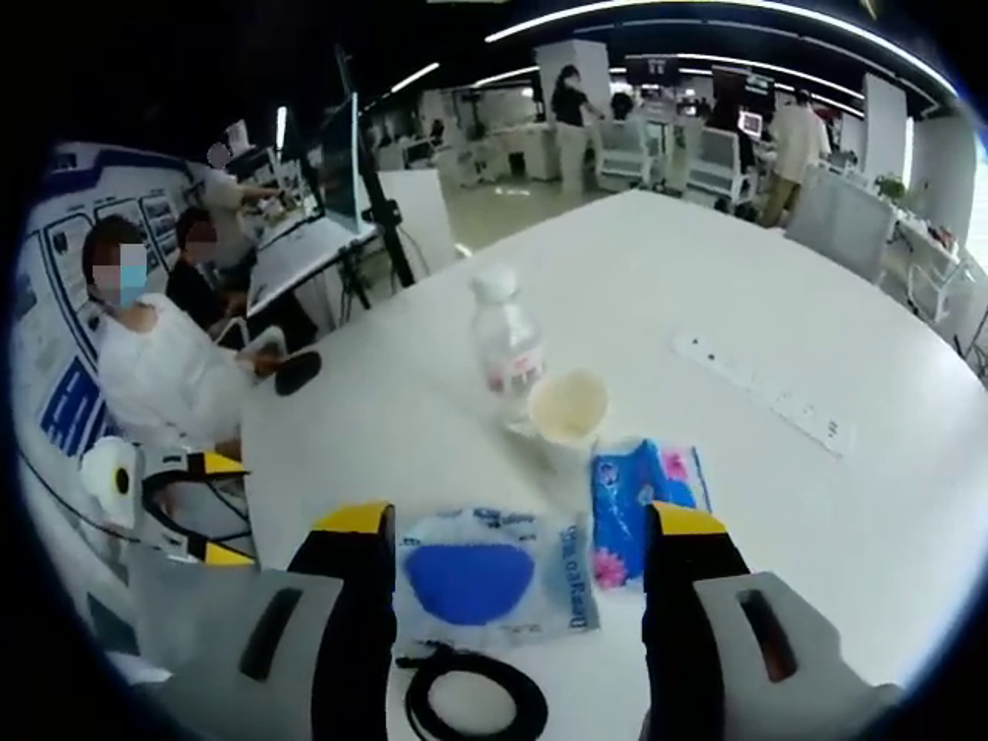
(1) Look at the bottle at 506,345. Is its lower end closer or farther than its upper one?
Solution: Farther
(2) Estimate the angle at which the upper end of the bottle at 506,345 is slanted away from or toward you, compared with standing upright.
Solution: Away from me by 11°
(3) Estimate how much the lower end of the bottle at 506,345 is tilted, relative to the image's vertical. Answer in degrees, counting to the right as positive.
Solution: 10
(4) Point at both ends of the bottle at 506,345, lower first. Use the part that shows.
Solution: 520,424 and 492,266
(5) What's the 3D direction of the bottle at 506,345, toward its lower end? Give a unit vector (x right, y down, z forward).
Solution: [0.17, 0.82, 0.55]
